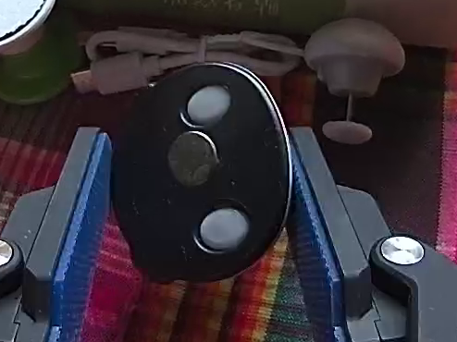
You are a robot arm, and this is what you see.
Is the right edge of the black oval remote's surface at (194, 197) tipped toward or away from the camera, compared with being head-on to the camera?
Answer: Toward.
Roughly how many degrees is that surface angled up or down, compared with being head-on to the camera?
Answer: Down by 4 degrees.
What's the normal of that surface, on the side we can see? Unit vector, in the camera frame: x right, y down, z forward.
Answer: (-0.24, 0.03, -0.97)
